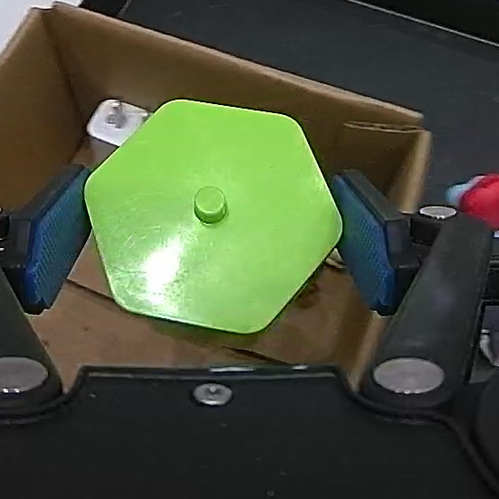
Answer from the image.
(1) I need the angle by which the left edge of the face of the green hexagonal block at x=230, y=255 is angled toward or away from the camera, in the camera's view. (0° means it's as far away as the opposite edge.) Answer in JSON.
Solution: {"direction": "away", "degrees": 2}
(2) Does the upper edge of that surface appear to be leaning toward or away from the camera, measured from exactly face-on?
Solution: Away
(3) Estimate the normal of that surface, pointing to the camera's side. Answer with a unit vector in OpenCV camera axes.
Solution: [0.00, -0.32, -0.95]
